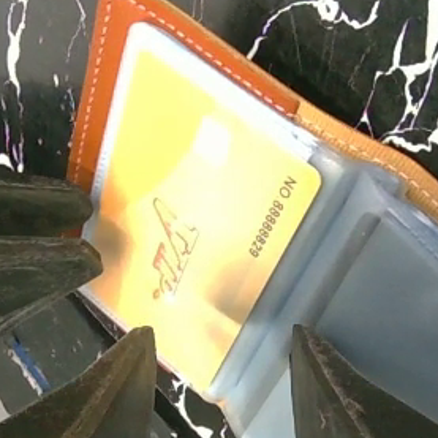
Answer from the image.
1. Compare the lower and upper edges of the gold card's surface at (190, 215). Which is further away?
The lower edge
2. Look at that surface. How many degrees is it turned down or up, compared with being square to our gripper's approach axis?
Up by 21 degrees
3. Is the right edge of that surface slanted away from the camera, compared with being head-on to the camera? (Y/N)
N
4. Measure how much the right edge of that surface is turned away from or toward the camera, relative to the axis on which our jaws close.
Toward the camera by 35 degrees
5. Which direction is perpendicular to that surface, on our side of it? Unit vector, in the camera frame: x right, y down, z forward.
x=-0.59, y=0.34, z=-0.73
